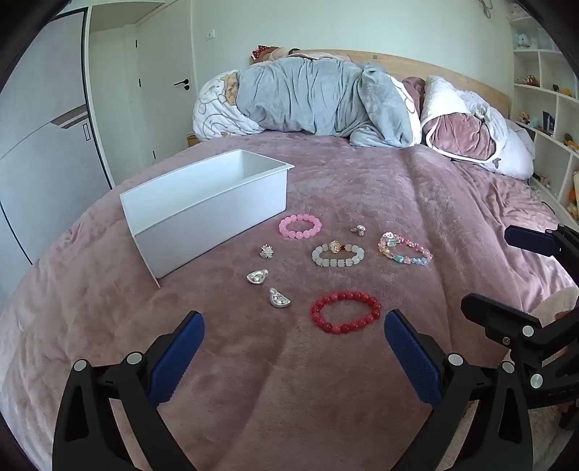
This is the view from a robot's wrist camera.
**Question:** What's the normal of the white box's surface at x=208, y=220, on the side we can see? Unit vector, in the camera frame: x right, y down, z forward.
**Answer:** (0.70, 0.51, -0.50)

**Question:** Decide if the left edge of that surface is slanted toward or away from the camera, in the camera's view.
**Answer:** toward

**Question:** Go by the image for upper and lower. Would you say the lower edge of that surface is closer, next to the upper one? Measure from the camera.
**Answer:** no

